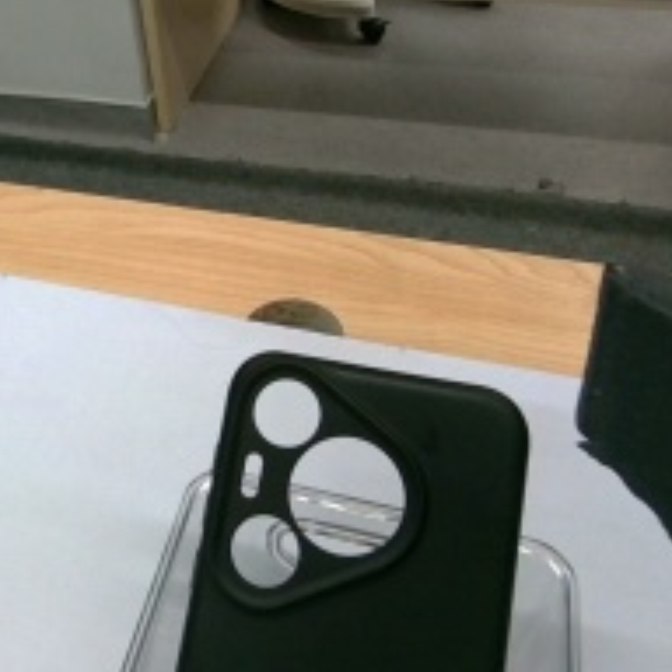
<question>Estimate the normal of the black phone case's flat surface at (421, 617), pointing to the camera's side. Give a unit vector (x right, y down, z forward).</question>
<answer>[-0.07, -0.17, -0.98]</answer>
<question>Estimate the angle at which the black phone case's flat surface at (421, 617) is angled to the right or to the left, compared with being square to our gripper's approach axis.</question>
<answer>To the left by 17 degrees</answer>
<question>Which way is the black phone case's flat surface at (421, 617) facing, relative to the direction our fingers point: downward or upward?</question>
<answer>Upward</answer>
